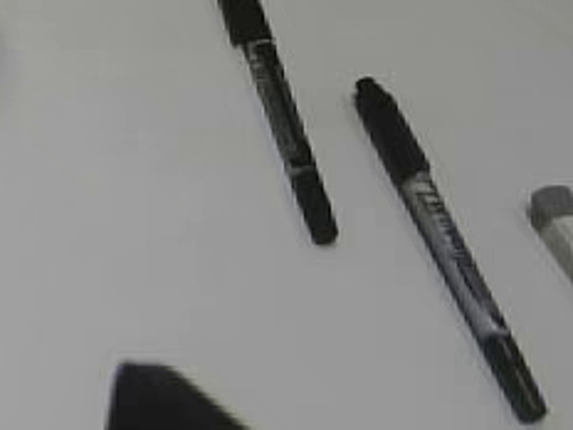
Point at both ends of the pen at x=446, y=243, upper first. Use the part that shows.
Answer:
x=363, y=78 and x=535, y=421
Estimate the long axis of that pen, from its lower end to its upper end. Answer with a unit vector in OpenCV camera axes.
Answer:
[-0.29, -0.80, 0.52]
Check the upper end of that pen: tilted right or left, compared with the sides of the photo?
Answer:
left
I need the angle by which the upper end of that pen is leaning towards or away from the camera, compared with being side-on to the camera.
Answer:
28 degrees away
